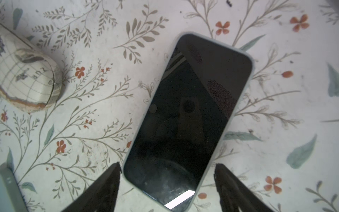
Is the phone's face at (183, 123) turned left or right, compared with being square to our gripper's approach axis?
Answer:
Left
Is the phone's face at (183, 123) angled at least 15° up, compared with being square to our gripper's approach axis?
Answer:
Yes
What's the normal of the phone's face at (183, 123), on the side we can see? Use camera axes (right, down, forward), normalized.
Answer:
x=-0.18, y=0.01, z=-0.98
